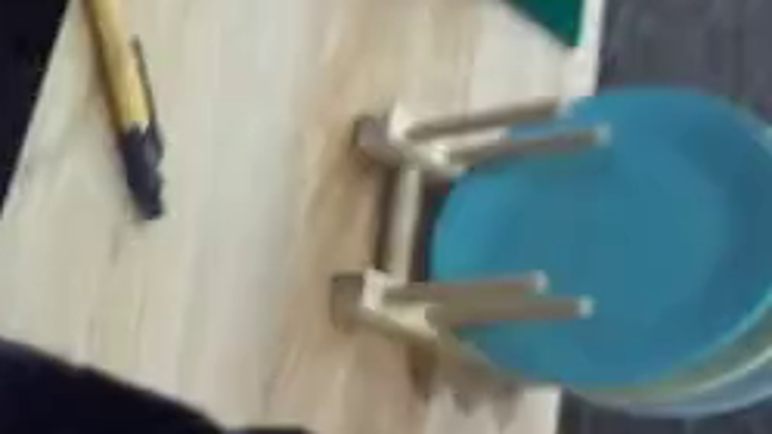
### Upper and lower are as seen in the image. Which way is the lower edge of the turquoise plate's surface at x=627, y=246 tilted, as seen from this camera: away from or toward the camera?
toward

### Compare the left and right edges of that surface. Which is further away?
left

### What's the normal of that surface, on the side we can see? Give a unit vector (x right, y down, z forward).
(-0.45, -0.40, -0.80)

